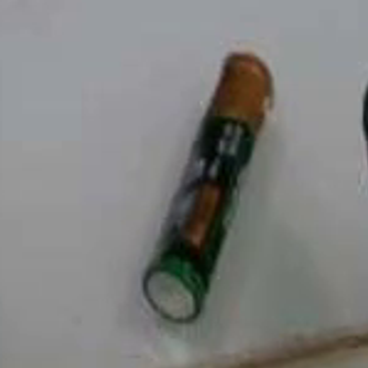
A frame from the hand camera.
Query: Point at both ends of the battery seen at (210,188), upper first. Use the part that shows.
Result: (254,53) and (166,321)
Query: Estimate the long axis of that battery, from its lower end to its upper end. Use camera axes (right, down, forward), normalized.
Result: [0.32, -0.68, 0.67]
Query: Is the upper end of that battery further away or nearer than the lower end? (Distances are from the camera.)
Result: further away
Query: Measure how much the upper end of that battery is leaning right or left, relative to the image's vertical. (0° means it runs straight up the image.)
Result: right by 18°
